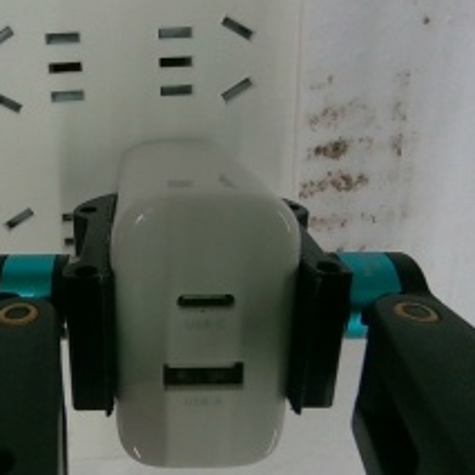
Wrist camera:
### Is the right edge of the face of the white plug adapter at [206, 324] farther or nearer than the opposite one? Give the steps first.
Normal (right, down, forward): x=0.27, y=0.32, z=-0.91
Result: farther

